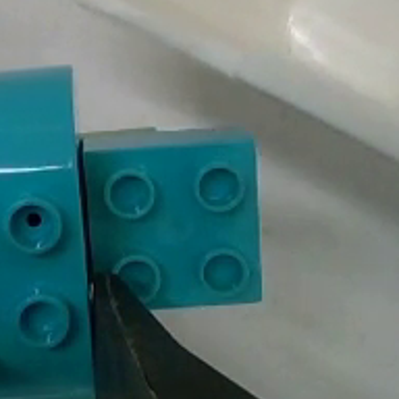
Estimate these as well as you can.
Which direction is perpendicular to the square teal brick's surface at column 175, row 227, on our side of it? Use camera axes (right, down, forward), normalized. (0.20, 0.16, -0.97)
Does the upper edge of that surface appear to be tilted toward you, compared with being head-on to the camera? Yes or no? Yes
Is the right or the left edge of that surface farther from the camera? The right edge
